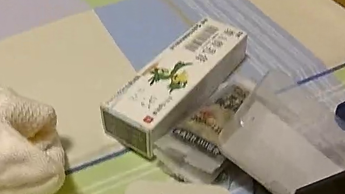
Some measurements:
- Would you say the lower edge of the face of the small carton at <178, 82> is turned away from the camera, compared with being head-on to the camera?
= No.
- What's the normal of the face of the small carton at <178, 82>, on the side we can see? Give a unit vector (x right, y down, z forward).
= x=0.02, y=-0.74, z=-0.68
